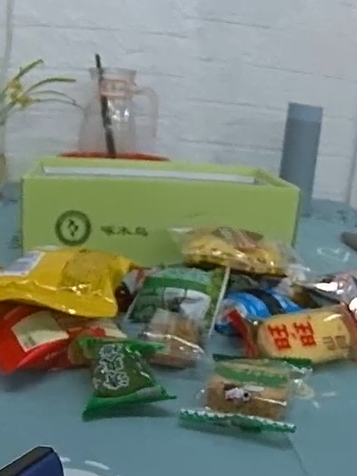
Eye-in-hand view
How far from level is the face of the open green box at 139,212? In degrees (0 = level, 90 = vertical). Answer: 88 degrees
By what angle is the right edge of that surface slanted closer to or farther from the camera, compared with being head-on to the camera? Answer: farther from the camera by 4 degrees
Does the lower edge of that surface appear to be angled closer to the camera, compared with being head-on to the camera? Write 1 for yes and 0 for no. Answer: 0
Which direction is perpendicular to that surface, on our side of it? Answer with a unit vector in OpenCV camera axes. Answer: [0.14, 0.24, -0.96]
